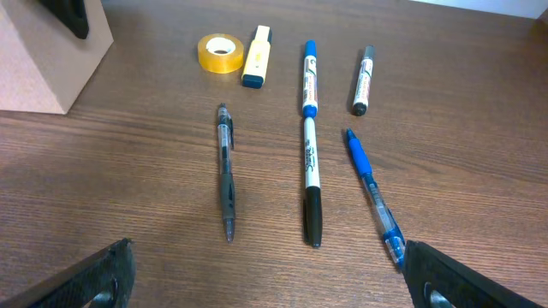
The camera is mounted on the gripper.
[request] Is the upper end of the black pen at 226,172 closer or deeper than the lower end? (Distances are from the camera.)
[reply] deeper
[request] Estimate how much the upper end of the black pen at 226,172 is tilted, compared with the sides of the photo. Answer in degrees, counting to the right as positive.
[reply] -2
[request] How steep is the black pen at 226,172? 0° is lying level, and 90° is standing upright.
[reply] 1 degree
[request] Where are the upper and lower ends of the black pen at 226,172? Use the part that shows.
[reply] 224,103 and 229,242
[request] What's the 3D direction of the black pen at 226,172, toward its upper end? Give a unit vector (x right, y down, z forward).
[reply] [-0.13, -0.80, 0.58]
